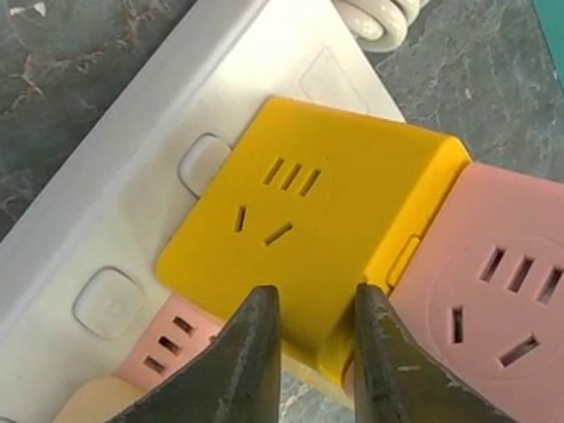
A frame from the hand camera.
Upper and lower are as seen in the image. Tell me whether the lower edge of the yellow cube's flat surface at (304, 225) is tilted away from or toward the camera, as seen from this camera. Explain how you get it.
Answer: Normal (right, down, forward): [-0.55, -0.45, -0.70]
Result: toward the camera
